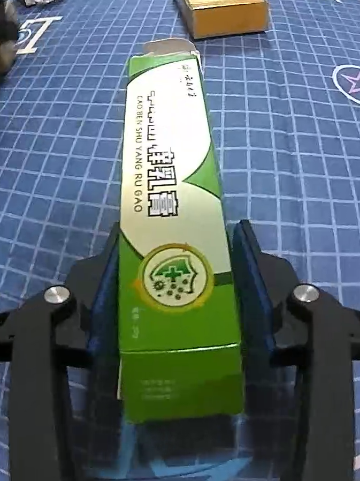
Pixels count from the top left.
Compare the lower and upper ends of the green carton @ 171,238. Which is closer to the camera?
Lower
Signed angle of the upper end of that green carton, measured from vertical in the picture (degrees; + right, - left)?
-4
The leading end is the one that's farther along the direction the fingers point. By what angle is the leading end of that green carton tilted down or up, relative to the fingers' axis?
37 deg up
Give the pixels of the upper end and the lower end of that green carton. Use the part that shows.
160,52 and 187,420
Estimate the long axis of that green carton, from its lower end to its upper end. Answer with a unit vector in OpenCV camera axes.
(-0.08, -0.92, 0.38)
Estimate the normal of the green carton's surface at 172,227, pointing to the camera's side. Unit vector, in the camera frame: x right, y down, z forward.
(-0.09, -0.38, -0.92)
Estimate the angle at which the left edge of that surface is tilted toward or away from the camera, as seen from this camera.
7 deg away
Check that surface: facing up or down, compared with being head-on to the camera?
Up
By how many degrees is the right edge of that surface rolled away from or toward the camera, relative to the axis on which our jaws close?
5 deg toward
